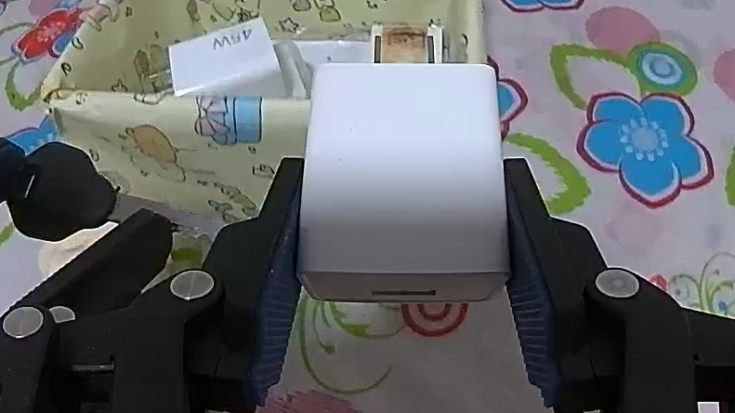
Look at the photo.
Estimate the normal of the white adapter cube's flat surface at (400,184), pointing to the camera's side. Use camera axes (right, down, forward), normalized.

x=-0.09, y=-0.32, z=-0.94

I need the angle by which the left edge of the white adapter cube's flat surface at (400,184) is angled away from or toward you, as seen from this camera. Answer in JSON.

{"direction": "away", "degrees": 3}

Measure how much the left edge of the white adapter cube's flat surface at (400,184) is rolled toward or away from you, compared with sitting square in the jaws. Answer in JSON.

{"direction": "away", "degrees": 3}

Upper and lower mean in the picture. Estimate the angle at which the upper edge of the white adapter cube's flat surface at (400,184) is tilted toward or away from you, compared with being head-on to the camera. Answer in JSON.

{"direction": "away", "degrees": 21}

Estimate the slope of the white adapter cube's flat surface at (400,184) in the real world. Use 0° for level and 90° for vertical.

15 degrees

